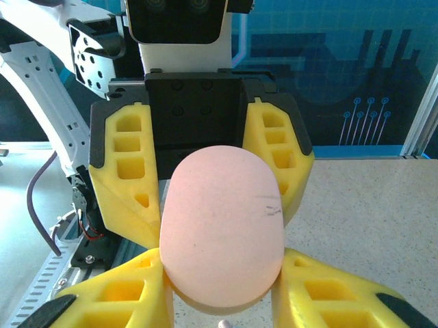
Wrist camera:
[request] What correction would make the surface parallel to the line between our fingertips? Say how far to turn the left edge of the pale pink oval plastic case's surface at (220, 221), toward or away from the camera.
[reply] Turn it 4 degrees away from the camera.
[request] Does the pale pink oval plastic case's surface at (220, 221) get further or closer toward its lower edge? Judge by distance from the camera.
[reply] Closer.
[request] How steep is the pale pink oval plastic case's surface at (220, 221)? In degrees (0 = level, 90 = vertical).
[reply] 25 degrees.
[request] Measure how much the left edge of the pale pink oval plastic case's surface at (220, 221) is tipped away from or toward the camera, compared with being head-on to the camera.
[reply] 3 degrees toward.
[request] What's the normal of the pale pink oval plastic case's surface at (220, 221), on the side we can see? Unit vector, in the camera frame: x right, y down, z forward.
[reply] (0.05, -0.51, -0.86)
